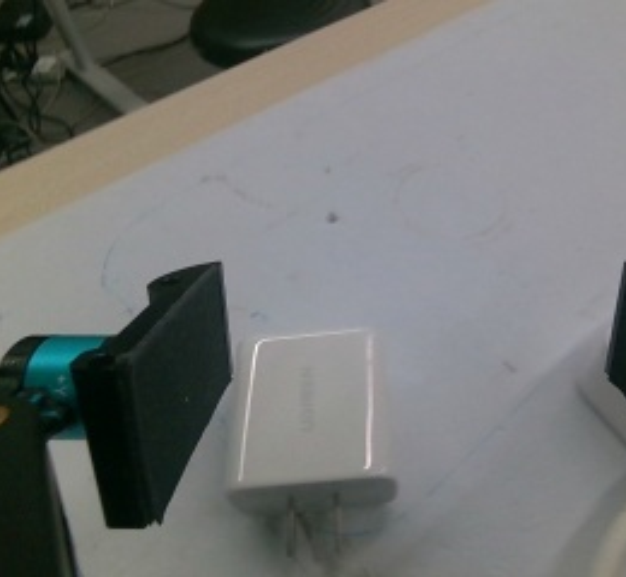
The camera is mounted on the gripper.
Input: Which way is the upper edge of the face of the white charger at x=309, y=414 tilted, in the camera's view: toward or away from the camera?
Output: away
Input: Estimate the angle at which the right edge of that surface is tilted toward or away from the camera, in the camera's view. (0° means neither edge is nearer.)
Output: 7 deg toward
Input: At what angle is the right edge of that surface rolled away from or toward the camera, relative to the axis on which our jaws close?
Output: 0 deg
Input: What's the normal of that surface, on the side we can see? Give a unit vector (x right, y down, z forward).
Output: (-0.10, -0.60, -0.79)
